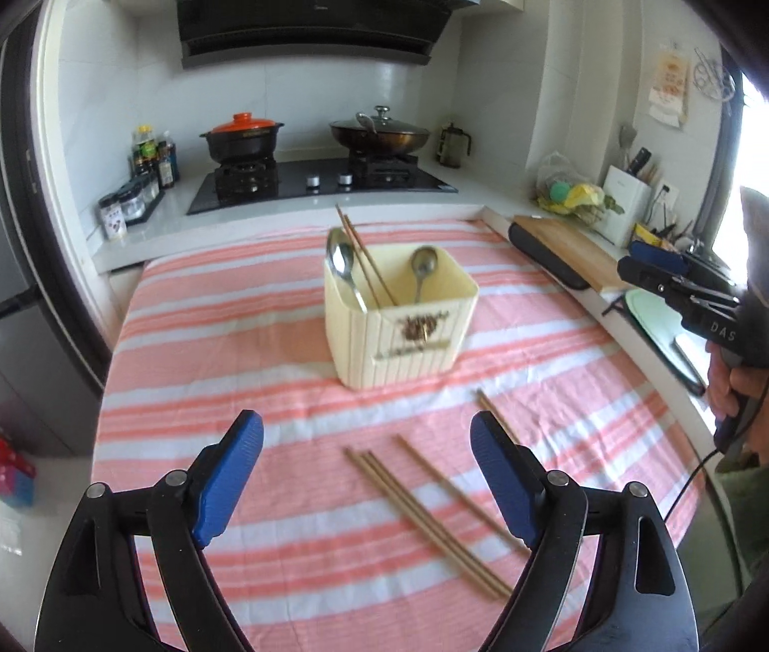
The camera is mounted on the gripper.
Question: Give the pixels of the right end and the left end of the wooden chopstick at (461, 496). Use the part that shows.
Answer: (528, 552) and (396, 435)

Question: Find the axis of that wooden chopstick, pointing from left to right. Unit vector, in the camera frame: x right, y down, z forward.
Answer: x=0.69, y=0.54, z=-0.48

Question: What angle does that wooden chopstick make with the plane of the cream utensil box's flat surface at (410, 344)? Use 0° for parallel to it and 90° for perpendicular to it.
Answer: 64 degrees

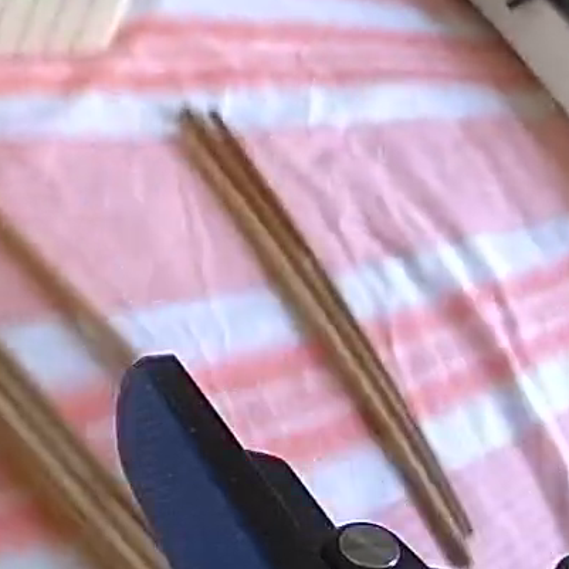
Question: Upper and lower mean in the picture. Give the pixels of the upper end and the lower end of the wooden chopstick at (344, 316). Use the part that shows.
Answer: (197, 103) and (471, 536)

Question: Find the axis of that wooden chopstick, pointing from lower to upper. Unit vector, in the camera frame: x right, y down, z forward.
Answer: x=-0.55, y=-0.80, z=0.26

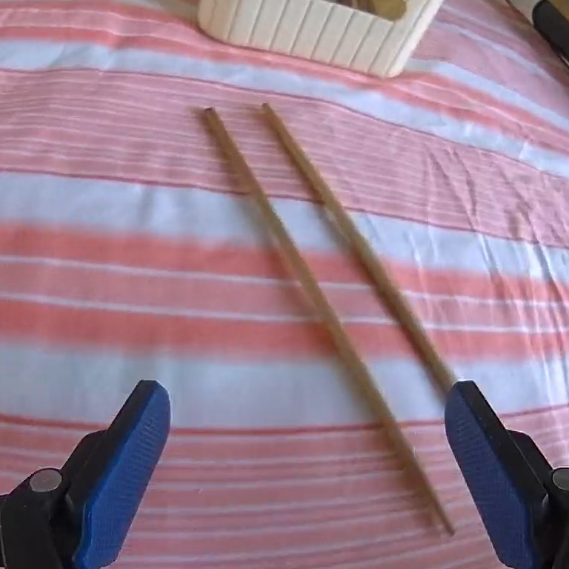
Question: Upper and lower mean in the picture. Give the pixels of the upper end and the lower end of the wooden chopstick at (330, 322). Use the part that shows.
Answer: (208, 107) and (452, 534)

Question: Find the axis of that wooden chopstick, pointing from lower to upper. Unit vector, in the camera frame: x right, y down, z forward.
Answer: x=-0.46, y=-0.83, z=0.33

